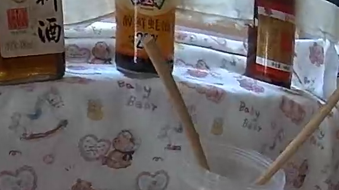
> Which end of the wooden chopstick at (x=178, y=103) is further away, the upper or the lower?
lower
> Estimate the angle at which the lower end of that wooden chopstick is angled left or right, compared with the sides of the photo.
24 deg right
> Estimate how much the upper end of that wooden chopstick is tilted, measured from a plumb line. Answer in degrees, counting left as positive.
26
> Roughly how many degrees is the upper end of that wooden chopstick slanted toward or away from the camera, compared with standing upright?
31 deg toward
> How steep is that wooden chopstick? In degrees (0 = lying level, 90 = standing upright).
52 deg
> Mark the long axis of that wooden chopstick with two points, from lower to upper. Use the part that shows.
(x=205, y=170) and (x=146, y=38)
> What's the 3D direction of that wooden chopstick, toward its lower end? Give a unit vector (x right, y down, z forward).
x=0.33, y=0.74, z=0.59
